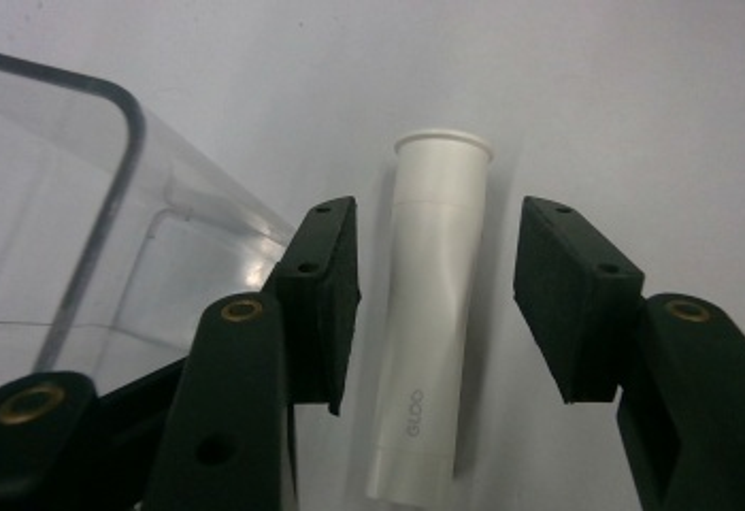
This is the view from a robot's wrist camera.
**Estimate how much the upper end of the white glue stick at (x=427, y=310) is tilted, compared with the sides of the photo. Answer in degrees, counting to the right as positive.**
6

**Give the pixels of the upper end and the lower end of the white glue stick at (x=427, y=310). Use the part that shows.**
(x=445, y=130) and (x=407, y=507)

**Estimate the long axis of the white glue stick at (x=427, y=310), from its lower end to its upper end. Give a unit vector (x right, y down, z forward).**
x=0.12, y=-0.99, z=0.13

